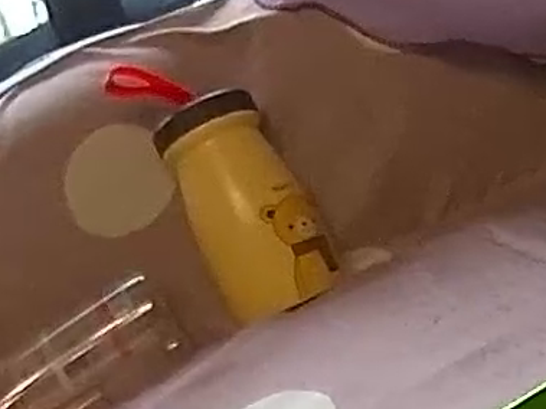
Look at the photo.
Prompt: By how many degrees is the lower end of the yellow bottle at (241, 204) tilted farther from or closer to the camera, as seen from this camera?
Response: closer to the camera by 20°

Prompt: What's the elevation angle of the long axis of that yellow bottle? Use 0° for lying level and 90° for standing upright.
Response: 57°

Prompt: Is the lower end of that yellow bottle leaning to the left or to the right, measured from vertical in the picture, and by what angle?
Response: to the right by 27°

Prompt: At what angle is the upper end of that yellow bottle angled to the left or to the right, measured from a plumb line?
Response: to the left by 4°

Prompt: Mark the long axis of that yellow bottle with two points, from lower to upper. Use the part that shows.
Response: (294, 308) and (189, 102)

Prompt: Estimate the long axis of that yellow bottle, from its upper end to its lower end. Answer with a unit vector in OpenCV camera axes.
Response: x=0.43, y=0.84, z=-0.31

